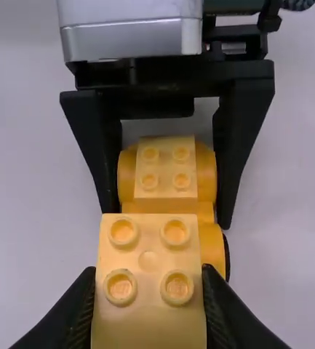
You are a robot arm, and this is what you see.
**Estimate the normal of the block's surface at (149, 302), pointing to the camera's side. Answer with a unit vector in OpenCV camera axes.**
[0.01, -0.52, -0.86]

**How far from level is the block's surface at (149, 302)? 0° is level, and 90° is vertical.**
4 deg

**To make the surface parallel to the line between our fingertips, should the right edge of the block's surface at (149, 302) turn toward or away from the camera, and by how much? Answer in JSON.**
{"turn": "none", "degrees": 0}

